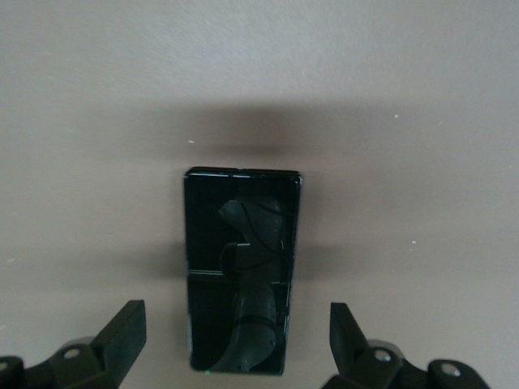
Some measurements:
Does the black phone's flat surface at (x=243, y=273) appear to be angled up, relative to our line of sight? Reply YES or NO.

NO

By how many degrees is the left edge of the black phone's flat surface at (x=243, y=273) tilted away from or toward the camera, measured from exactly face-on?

away by 5 deg

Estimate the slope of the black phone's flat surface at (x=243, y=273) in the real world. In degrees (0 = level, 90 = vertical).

3 deg

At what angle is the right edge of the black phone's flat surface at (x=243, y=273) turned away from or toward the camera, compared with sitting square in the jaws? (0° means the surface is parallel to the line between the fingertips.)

toward by 2 deg

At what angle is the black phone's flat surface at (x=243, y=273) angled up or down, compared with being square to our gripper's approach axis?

down by 12 deg

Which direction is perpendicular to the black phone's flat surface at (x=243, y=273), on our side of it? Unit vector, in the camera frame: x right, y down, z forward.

x=-0.03, y=0.31, z=-0.95

